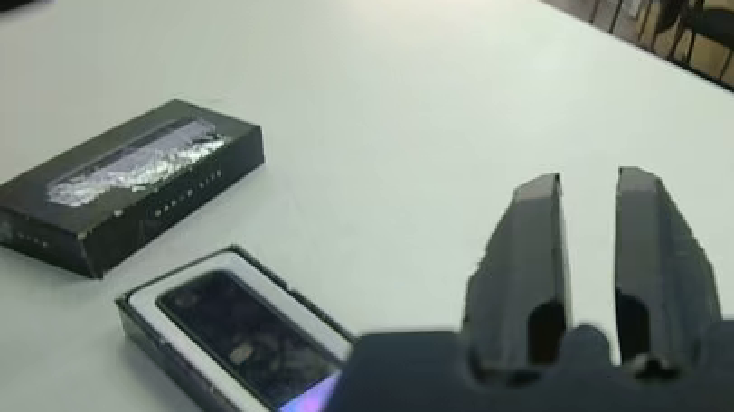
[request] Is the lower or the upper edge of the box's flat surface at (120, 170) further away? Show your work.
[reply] Normal (right, down, forward): [0.03, -0.78, -0.62]
Result: upper
